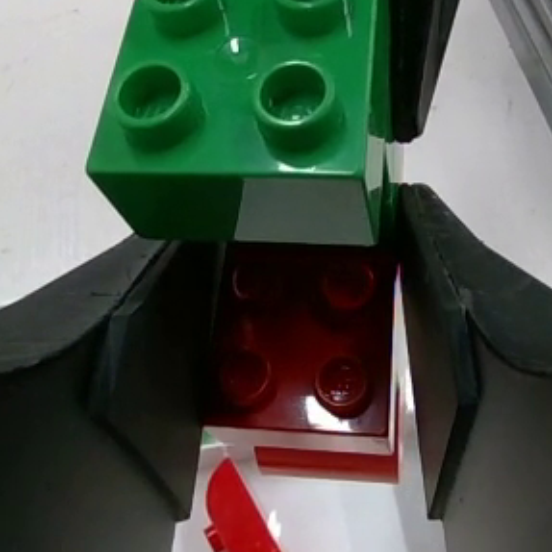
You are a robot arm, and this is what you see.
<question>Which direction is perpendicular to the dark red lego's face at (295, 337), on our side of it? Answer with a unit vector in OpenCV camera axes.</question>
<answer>x=-0.14, y=-0.26, z=-0.95</answer>
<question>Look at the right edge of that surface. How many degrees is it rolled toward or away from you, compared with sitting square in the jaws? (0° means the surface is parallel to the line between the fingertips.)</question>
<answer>Toward me by 4°</answer>
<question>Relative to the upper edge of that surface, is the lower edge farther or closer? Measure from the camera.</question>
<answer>Closer</answer>
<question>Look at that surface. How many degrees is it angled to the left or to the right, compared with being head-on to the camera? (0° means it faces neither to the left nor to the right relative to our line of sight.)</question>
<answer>To the left by 7°</answer>
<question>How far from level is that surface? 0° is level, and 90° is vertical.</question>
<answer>13°</answer>
